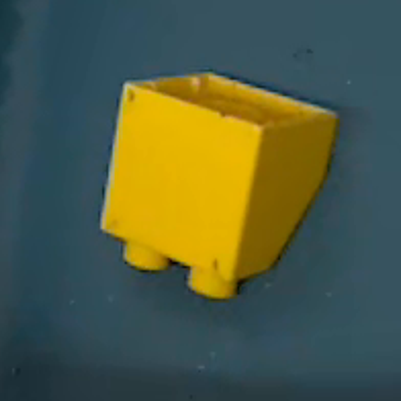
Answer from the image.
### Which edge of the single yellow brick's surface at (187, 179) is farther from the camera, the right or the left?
Left

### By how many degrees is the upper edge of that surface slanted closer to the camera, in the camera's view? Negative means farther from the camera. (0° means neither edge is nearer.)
8

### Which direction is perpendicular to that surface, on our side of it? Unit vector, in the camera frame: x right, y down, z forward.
[-0.48, 0.13, -0.87]

